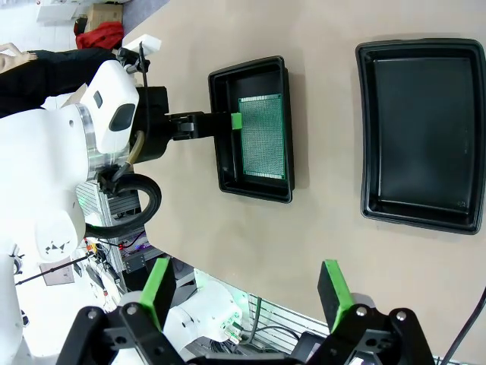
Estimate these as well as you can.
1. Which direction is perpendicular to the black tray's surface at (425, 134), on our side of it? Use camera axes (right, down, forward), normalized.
[-0.67, 0.22, -0.71]
